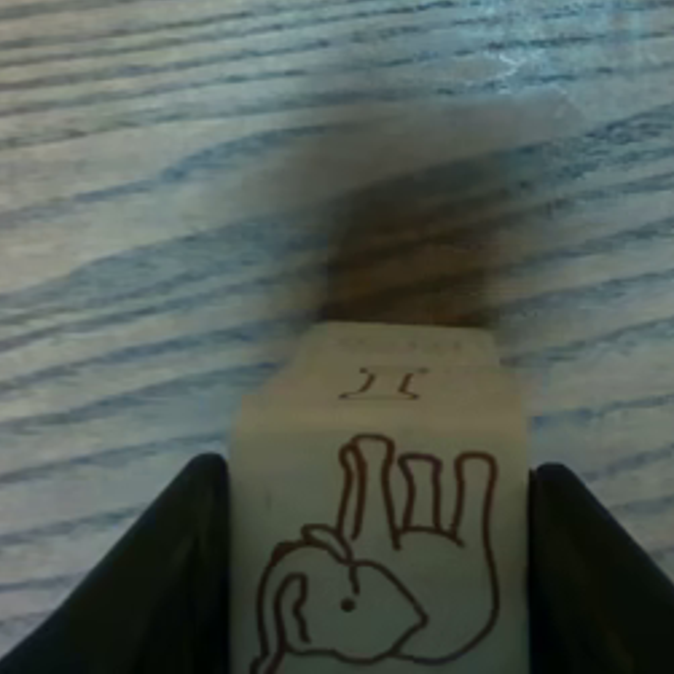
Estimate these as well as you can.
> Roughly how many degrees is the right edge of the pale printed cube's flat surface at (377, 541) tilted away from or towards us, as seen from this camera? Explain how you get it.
Normal (right, down, forward): (-0.08, 0.06, -1.00)
Result: 2° towards.
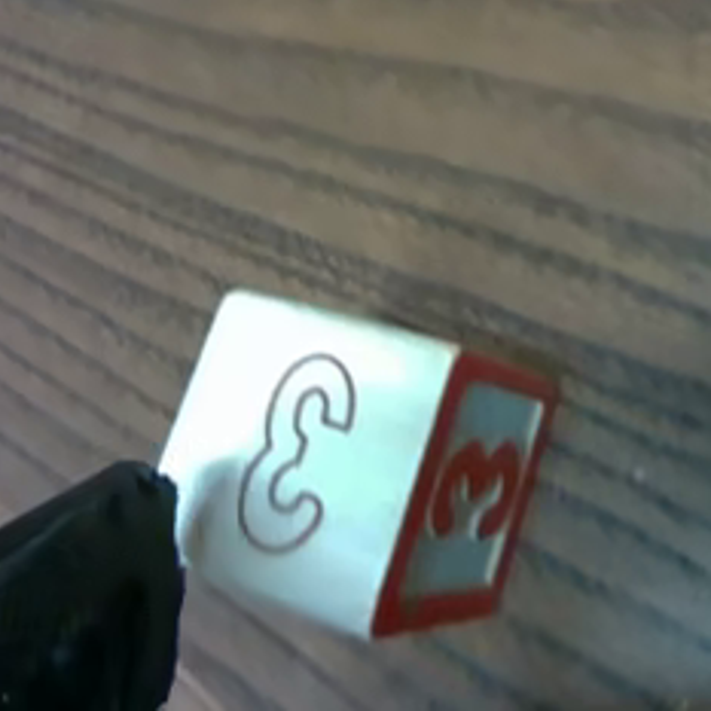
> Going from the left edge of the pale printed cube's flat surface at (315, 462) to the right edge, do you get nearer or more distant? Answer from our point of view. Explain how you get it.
Normal (right, down, forward): (-0.53, -0.15, -0.84)
Result: Nearer.
